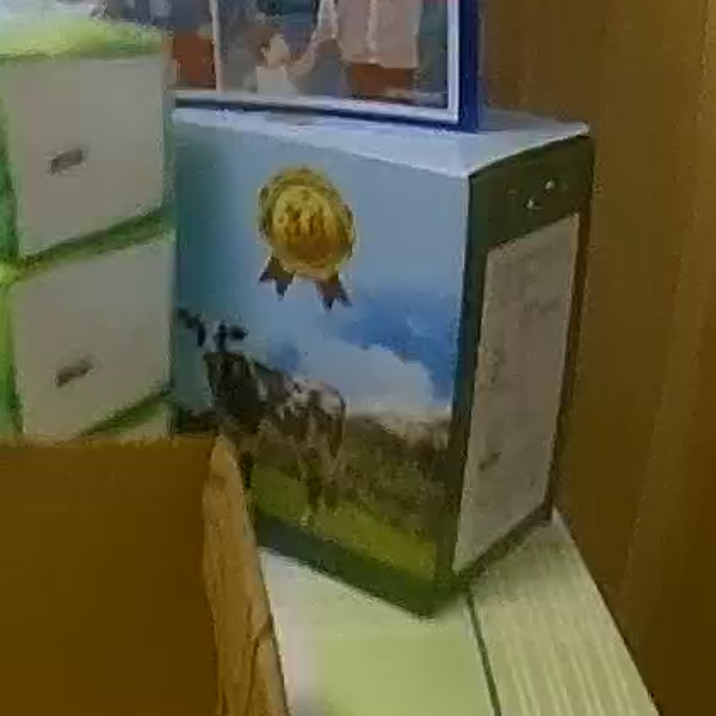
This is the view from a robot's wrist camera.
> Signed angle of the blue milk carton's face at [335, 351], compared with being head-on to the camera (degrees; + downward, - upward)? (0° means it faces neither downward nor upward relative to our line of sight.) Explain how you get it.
Normal (right, down, forward): (-0.51, 0.30, -0.81)
Result: 20
